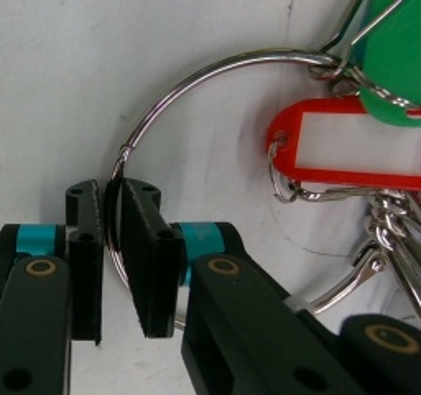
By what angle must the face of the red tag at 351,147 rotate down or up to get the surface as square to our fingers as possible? turn it down by 8°
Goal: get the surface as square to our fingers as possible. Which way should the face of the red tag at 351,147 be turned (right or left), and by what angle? turn it right by 16°
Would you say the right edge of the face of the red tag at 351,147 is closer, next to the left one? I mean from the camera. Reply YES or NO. NO
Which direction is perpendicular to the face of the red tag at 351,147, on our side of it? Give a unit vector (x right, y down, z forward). x=0.10, y=0.16, z=-0.98
